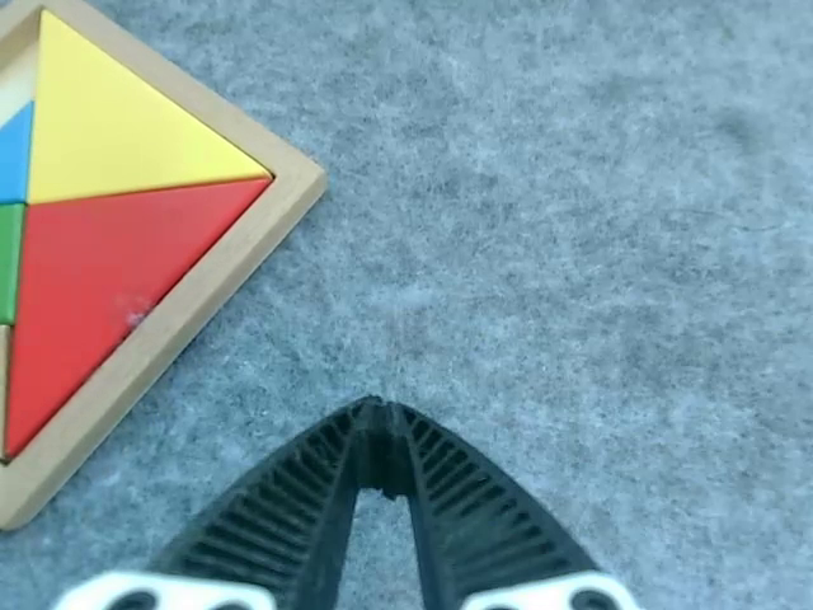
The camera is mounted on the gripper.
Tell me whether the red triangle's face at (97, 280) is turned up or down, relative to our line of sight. Up
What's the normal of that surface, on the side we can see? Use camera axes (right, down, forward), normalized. x=-0.03, y=-0.29, z=-0.96
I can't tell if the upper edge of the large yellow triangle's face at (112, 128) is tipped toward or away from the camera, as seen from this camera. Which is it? Away
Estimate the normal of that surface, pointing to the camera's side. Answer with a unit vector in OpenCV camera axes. x=-0.04, y=-0.30, z=-0.95
